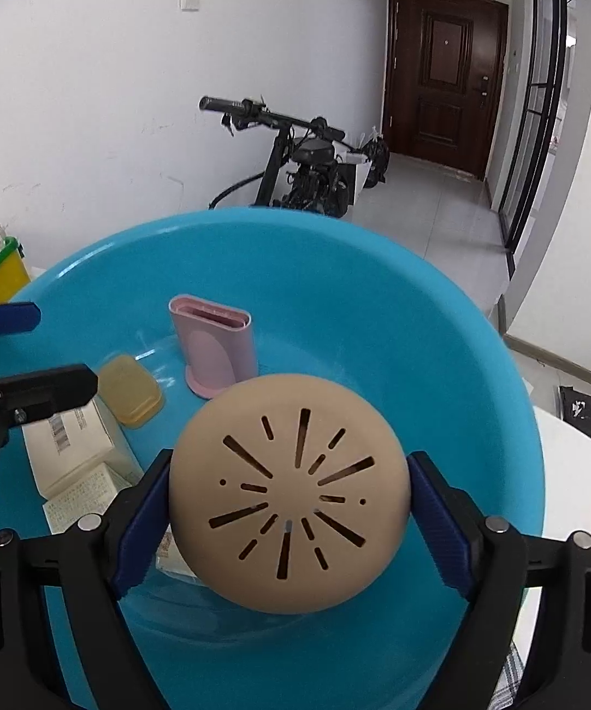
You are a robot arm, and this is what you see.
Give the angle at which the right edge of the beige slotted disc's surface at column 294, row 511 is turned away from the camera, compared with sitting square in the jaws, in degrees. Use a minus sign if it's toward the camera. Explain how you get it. Normal (right, down, forward): x=0.08, y=-0.42, z=-0.90
Line between the fingertips: x=1.00, y=0.00, z=0.02
Result: 3
